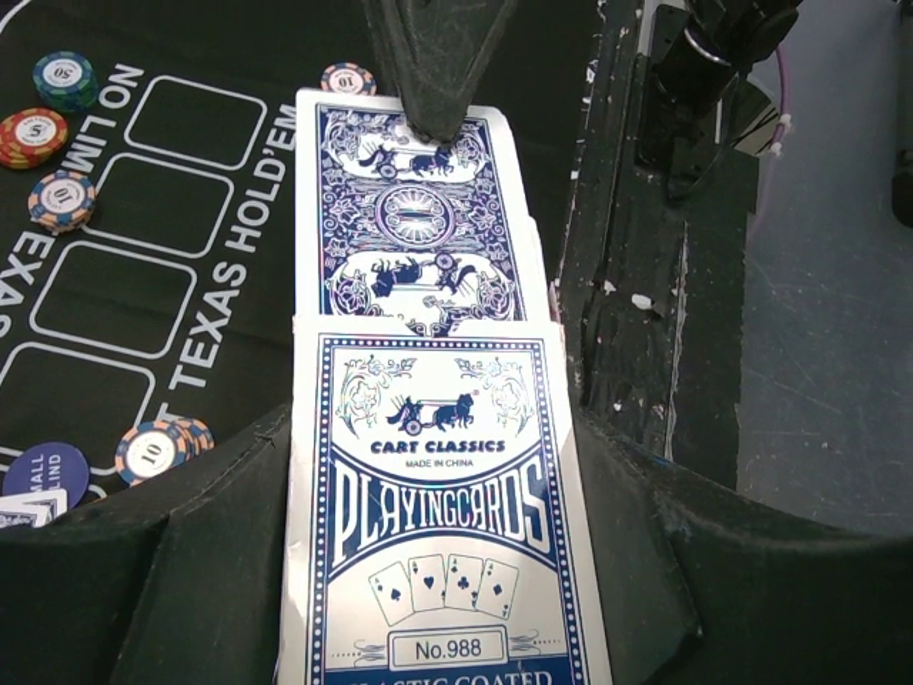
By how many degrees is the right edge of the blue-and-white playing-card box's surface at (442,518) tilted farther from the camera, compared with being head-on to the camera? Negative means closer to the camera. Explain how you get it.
Normal (right, down, forward): (0.11, -0.35, -0.93)
Result: 5
